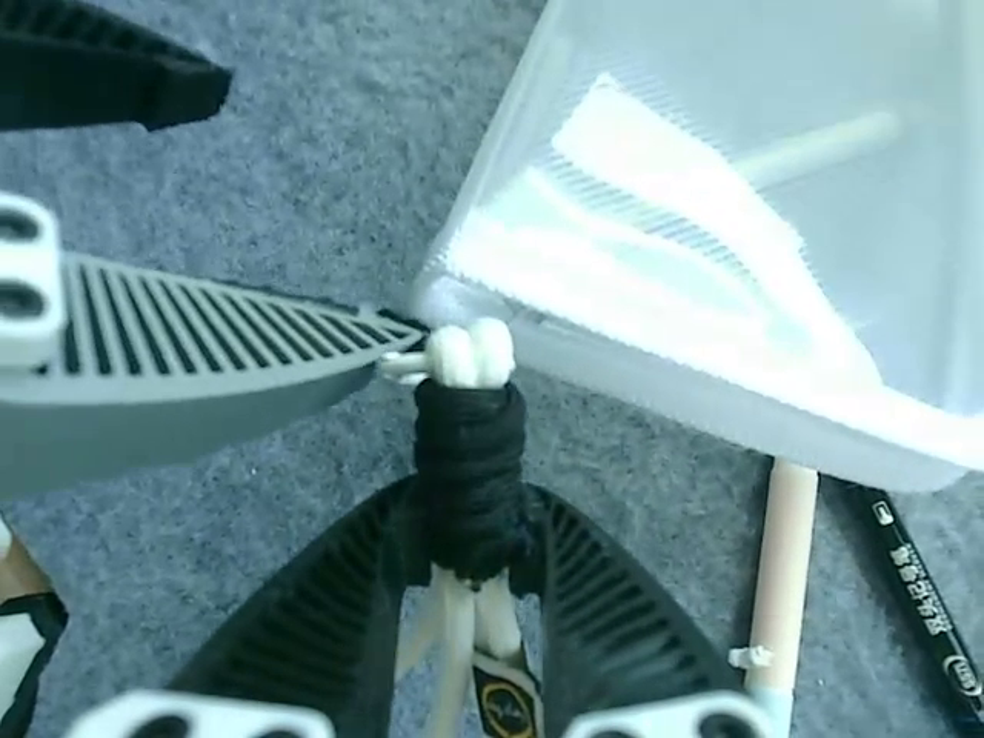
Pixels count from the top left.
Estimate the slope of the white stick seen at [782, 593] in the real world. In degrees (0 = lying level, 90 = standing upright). 0 deg.
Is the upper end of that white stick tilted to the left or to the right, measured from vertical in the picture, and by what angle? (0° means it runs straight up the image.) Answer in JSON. {"direction": "right", "degrees": 6}
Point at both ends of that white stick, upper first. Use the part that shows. [795, 462] and [767, 734]
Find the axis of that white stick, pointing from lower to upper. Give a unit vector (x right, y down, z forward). [0.19, -0.96, 0.19]
